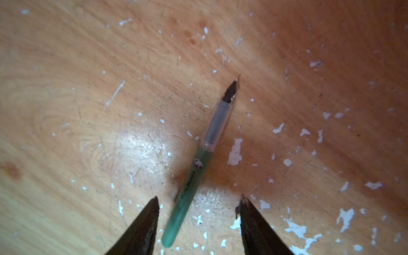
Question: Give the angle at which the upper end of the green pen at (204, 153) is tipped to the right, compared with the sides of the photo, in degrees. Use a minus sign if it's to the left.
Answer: 23

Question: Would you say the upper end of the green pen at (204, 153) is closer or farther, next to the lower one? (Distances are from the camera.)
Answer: Closer.

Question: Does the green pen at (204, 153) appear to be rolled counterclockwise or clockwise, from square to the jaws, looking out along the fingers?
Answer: Clockwise.

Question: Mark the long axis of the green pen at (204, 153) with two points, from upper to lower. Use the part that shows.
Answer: (237, 75) and (164, 246)

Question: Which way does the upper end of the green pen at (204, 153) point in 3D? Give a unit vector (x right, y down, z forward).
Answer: x=0.40, y=-0.90, z=-0.15

